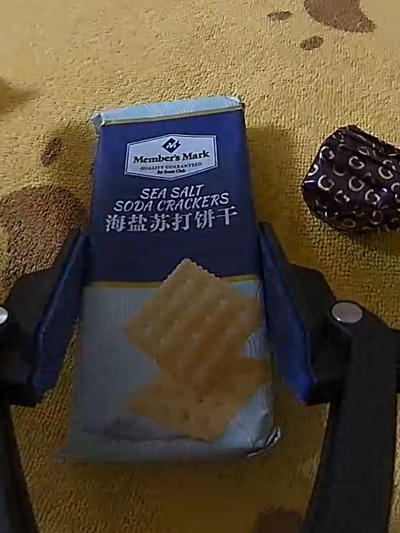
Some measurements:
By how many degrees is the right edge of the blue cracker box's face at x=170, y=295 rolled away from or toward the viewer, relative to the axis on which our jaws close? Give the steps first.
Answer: Normal (right, down, forward): (-0.09, -0.35, -0.93)
Line between the fingertips: (1.00, -0.01, 0.08)
Result: toward by 9°
